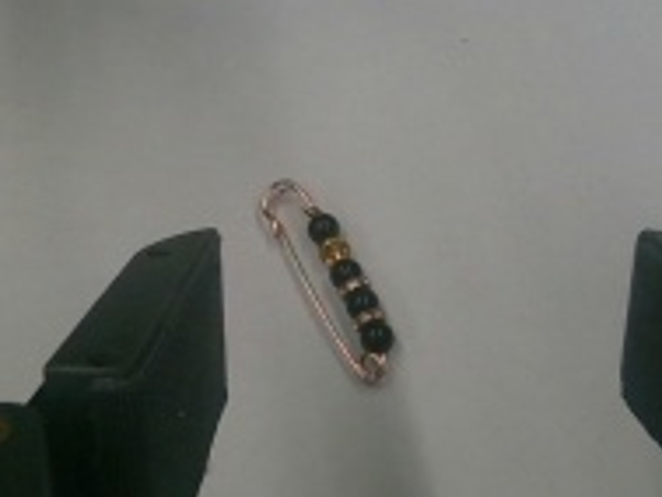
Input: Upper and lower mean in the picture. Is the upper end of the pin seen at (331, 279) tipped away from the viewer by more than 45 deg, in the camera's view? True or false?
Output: false
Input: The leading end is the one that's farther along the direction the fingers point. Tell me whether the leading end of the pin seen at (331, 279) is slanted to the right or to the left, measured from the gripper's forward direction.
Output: to the left
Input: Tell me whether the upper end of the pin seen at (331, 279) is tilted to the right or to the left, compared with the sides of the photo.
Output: to the left
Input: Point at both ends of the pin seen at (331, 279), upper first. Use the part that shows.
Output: (277, 182) and (386, 377)
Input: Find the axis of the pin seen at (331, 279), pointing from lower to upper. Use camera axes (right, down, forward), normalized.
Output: (-0.43, -0.75, 0.50)
